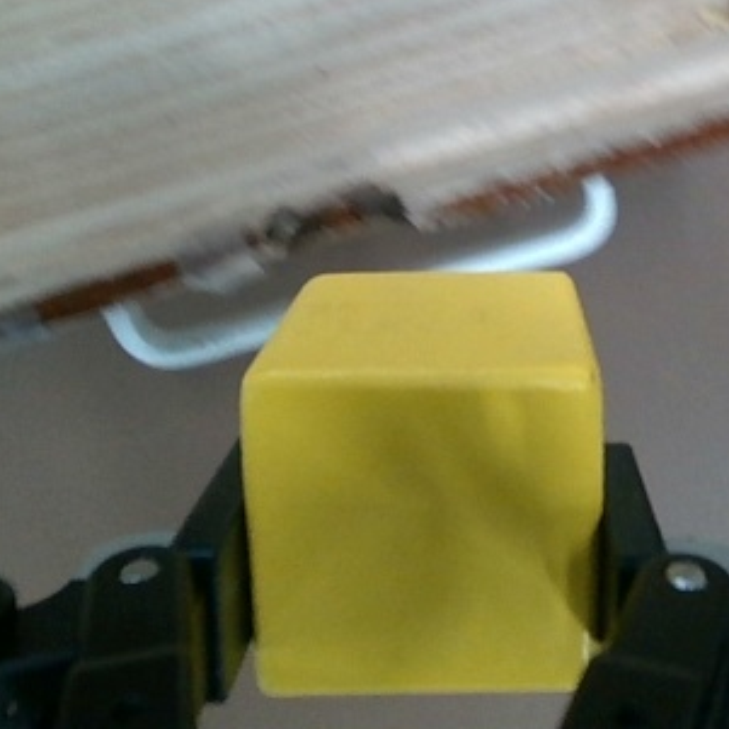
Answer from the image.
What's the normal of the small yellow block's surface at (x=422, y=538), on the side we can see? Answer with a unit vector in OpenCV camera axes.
x=-0.13, y=0.37, z=-0.92
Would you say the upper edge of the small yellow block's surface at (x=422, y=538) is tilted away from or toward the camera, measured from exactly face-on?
toward
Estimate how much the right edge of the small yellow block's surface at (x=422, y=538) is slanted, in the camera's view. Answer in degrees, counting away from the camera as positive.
-4
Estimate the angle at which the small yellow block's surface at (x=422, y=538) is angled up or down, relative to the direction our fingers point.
down by 3 degrees
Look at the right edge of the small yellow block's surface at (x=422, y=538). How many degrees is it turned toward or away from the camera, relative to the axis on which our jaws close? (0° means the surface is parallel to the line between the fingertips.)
0 degrees
